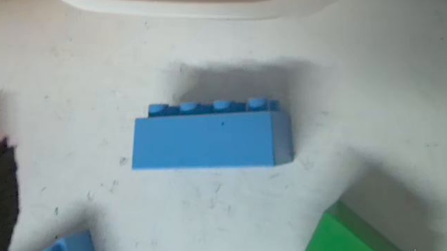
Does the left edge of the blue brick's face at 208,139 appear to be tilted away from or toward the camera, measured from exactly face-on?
away
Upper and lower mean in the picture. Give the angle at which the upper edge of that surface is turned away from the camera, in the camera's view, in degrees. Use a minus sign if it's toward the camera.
-2
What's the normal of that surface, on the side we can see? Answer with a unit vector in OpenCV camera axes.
x=-0.37, y=0.01, z=-0.93
